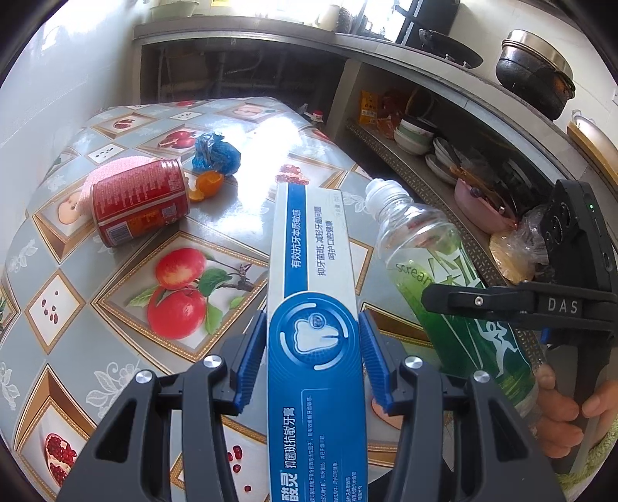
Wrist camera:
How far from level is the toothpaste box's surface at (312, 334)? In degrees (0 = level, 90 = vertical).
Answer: 8 deg
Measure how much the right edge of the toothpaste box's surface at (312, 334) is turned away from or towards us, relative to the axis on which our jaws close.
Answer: 9 deg away from us
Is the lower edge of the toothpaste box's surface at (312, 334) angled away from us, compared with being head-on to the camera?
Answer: No
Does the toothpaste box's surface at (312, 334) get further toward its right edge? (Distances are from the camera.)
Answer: Yes
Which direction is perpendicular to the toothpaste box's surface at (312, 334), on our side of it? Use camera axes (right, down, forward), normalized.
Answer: x=0.17, y=-0.56, z=-0.81
